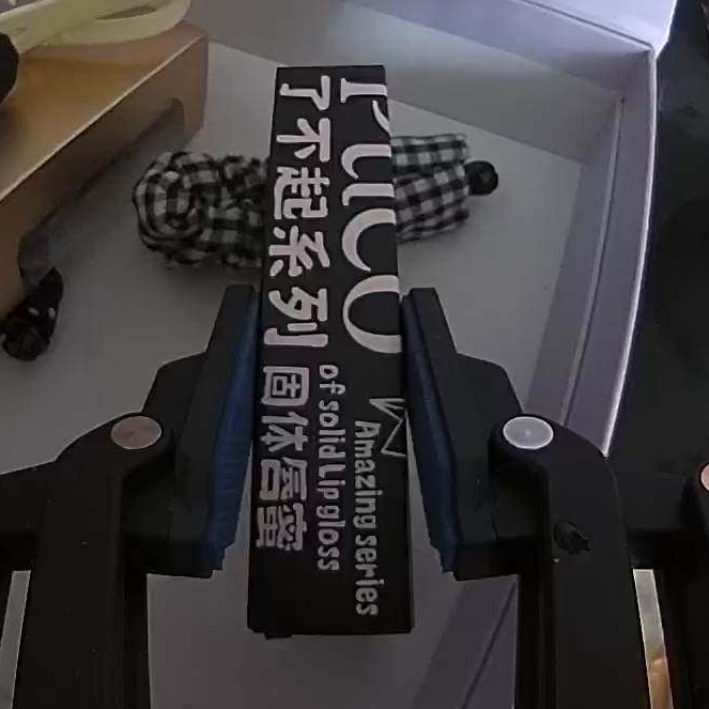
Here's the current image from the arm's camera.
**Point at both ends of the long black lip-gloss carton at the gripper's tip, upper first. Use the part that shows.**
x=330, y=66 and x=327, y=637

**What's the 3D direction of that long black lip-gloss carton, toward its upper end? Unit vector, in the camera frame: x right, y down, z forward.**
x=-0.01, y=-0.93, z=0.37

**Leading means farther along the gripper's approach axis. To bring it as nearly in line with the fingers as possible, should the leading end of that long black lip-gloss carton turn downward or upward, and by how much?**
turn it 34 degrees down

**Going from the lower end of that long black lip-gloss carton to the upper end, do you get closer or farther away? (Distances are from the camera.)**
farther away

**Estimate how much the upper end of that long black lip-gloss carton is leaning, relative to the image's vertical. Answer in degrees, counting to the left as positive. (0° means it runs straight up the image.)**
0

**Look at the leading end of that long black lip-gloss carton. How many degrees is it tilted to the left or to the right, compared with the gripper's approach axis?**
0 degrees

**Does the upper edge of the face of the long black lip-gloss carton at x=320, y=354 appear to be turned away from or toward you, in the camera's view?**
away

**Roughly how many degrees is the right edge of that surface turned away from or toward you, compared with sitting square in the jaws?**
1 degree toward

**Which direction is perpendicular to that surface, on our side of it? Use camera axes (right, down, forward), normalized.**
x=0.01, y=-0.37, z=-0.93

